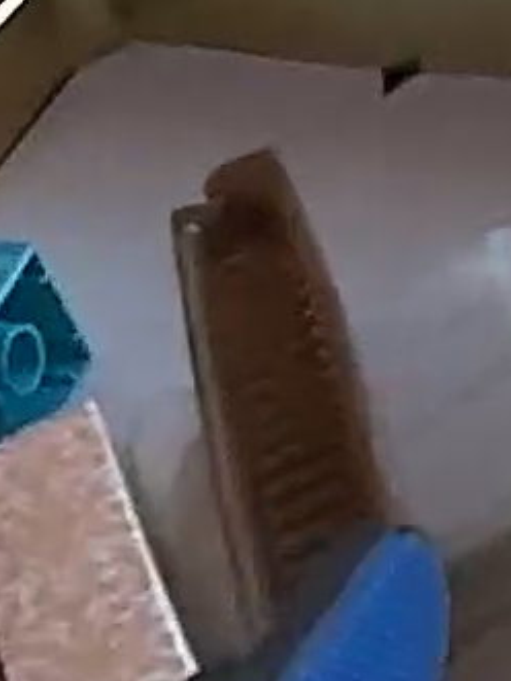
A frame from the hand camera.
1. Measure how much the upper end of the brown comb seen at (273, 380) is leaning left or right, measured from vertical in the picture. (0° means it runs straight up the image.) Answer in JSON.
{"direction": "left", "degrees": 11}
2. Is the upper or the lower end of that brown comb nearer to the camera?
lower
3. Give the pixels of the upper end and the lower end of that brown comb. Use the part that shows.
(238, 153) and (323, 604)
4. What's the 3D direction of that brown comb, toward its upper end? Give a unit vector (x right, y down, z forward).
(-0.11, -0.67, 0.73)
